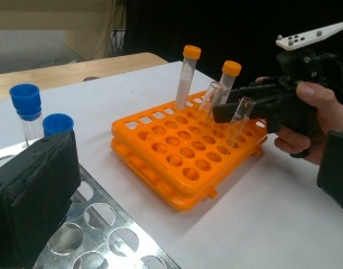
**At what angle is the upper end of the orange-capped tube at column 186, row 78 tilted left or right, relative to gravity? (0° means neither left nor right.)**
6° left

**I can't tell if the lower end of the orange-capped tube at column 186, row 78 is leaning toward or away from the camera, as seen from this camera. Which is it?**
away

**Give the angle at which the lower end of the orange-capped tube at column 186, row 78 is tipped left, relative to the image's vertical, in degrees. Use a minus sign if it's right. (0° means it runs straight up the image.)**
12

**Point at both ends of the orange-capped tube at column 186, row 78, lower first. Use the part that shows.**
column 179, row 109 and column 193, row 45

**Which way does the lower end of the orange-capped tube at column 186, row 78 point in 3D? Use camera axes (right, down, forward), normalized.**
x=-0.18, y=0.82, z=0.54

